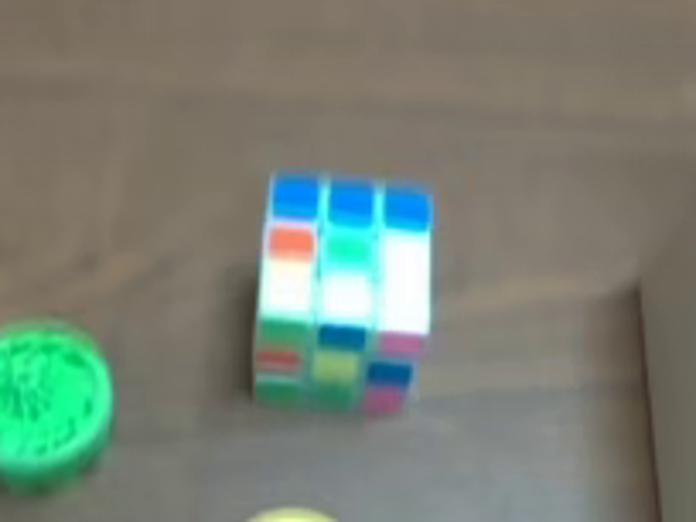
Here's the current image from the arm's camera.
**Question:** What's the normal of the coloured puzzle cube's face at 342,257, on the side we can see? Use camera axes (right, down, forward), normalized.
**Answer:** [0.12, -0.59, -0.80]

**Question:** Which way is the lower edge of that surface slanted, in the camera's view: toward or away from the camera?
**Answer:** Toward.

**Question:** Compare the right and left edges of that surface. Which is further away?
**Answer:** Right.

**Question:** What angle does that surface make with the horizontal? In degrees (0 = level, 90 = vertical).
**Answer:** 1°.

